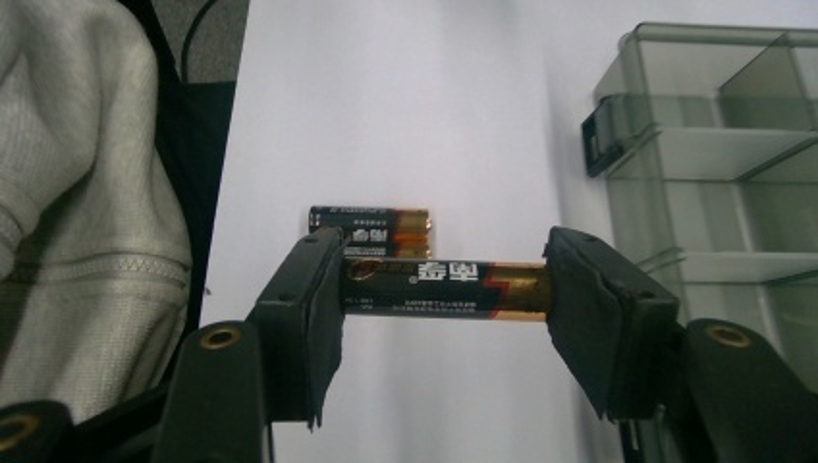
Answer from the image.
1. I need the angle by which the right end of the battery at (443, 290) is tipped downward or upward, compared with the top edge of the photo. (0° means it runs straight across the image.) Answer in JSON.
{"direction": "down", "degrees": 2}
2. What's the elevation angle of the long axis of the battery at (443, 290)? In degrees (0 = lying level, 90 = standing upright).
4°
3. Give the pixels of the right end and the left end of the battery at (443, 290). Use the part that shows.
(550, 293) and (340, 286)
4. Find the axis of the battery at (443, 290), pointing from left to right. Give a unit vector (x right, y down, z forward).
(1.00, 0.02, -0.05)
